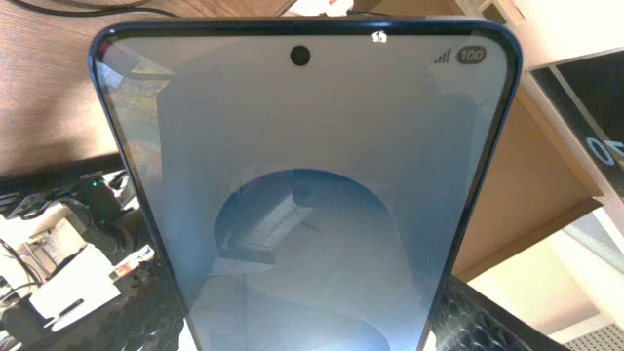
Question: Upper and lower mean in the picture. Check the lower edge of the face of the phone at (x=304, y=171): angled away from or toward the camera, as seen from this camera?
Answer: Away.

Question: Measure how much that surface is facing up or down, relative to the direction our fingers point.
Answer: Down by 5 deg.

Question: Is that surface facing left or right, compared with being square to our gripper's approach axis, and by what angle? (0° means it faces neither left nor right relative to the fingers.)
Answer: Left by 1 deg.

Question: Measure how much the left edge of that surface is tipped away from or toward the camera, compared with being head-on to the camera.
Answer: Away by 3 deg.

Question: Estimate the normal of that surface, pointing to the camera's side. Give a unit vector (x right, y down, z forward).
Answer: (-0.02, 0.51, -0.86)

